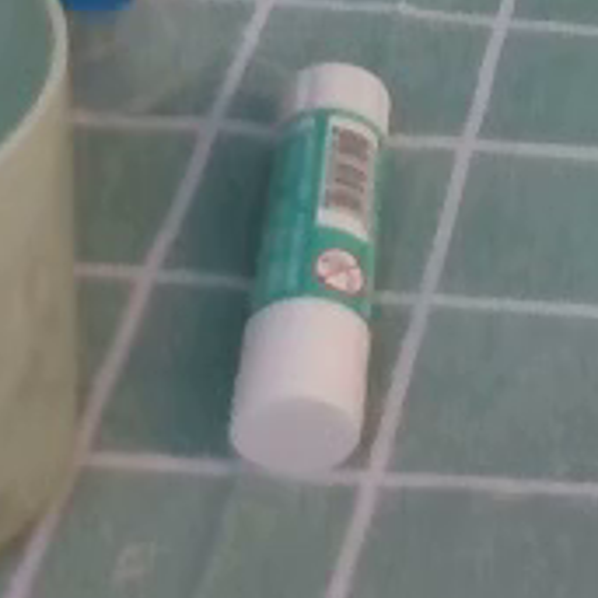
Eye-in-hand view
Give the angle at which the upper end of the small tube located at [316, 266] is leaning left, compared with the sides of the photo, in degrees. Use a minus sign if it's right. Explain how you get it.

Ends: upper [341, 63]; lower [289, 474]
Result: -7

